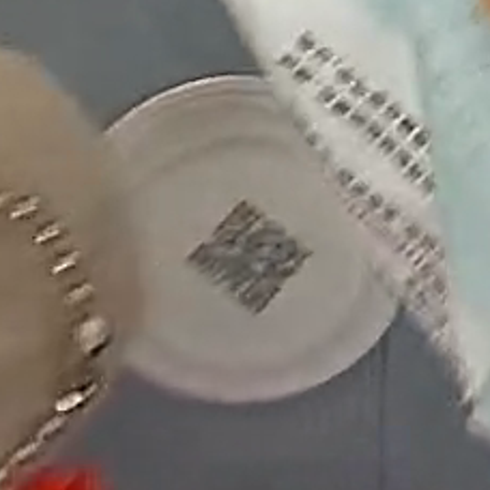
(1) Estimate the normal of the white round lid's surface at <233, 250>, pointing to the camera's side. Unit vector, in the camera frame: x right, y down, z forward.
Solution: (-0.05, -0.28, -0.96)
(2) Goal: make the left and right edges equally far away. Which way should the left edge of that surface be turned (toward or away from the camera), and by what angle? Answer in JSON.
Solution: {"turn": "toward", "degrees": 3}
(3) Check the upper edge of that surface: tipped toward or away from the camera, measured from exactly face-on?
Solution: away
